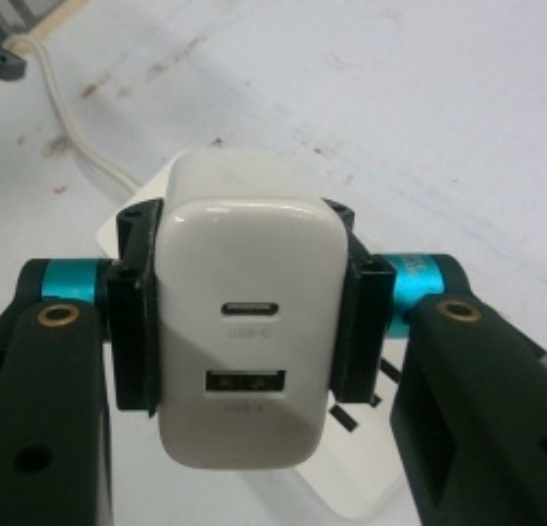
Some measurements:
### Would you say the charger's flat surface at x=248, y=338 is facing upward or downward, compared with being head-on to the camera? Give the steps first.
Normal (right, down, forward): x=0.14, y=0.33, z=-0.93
Result: downward

